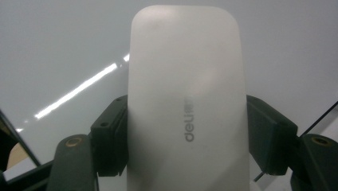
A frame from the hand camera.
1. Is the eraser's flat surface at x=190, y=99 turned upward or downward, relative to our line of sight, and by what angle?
7 deg upward
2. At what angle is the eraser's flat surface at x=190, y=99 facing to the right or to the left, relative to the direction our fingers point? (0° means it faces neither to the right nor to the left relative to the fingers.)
2 deg to the right
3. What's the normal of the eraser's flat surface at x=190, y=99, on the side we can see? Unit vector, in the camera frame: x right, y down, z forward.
[0.03, -0.14, -0.99]
